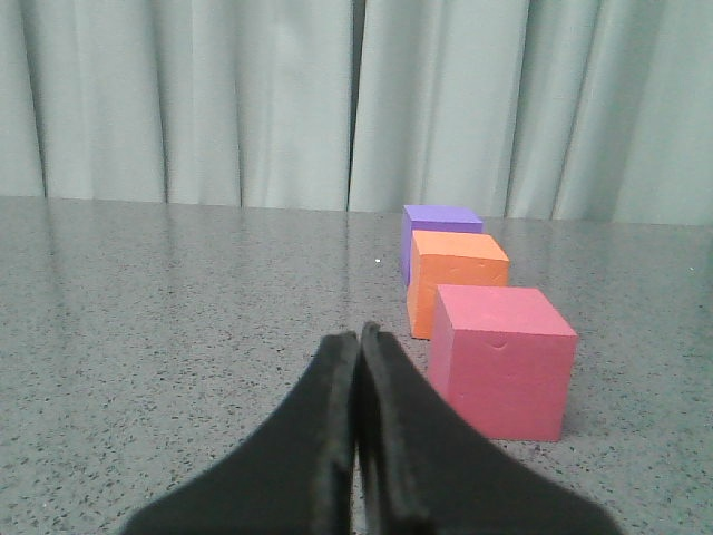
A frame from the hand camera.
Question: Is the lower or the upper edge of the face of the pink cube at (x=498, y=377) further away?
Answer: The lower edge.

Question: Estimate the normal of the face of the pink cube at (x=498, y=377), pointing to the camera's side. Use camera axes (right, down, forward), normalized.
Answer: [-0.03, 0.35, -0.94]

